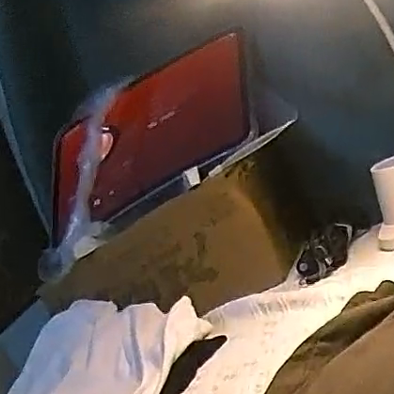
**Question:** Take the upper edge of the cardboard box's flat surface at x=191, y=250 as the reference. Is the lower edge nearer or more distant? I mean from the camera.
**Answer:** More distant

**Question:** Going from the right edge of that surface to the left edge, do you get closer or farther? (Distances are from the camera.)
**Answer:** Farther

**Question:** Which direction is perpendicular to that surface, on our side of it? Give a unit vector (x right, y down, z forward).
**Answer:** [-0.28, 0.28, -0.92]

